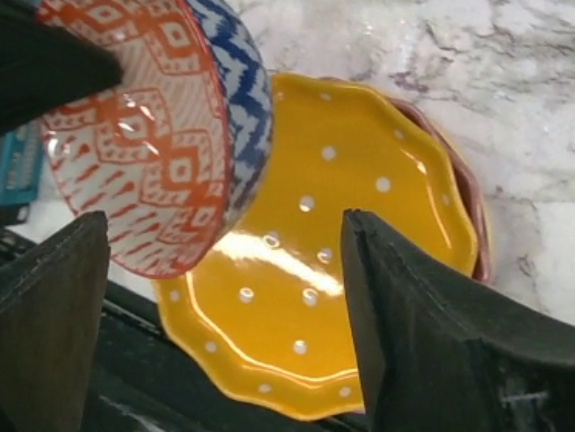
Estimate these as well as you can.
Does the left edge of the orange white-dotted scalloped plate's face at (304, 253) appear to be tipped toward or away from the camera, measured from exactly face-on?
away from the camera
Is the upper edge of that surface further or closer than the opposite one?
closer
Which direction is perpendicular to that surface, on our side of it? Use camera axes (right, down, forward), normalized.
[-0.30, 0.10, -0.95]
